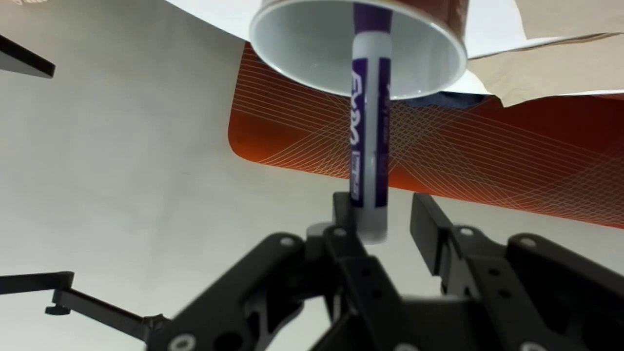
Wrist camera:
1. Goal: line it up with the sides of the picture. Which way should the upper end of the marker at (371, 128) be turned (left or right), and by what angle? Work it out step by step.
Ends: upper (373, 1); lower (368, 243)
Result: turn it left by 1°
